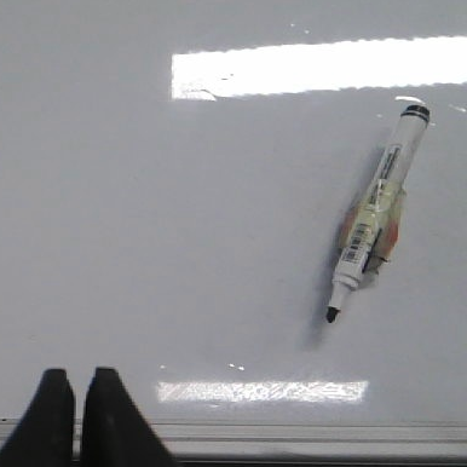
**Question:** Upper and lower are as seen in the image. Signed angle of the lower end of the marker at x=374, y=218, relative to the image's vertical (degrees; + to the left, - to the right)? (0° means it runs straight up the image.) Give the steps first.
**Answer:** Ends: lower x=331, y=323; upper x=420, y=105
Result: 22

